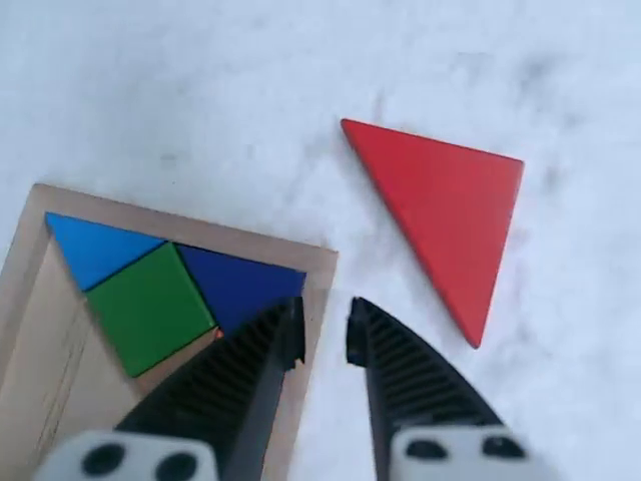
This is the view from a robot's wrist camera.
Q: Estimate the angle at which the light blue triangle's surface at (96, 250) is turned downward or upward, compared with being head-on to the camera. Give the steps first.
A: Normal (right, down, forward): [-0.09, -0.14, -0.99]
Result: upward by 8 degrees
